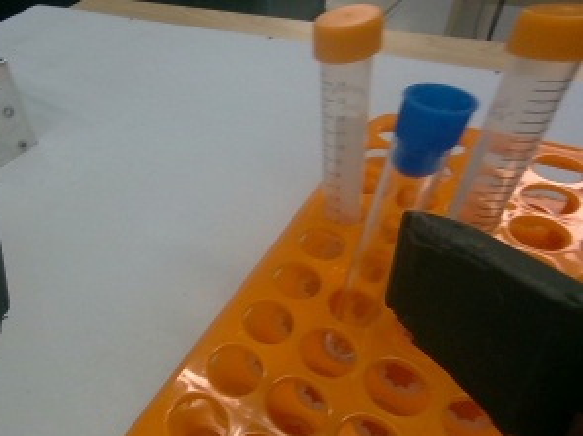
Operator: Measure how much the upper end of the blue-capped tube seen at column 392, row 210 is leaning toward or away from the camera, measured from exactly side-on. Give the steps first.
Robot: Ends: upper column 446, row 85; lower column 343, row 320
Axis, lower to upper (right, down, forward): x=0.09, y=-0.63, z=-0.77
Result: 51 degrees toward the camera
